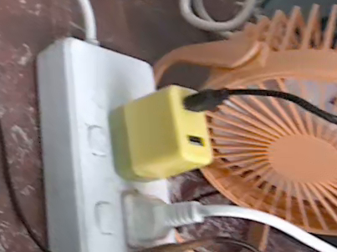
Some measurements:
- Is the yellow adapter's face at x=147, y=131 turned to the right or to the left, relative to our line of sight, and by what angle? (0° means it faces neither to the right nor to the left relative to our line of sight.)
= Left by 39°
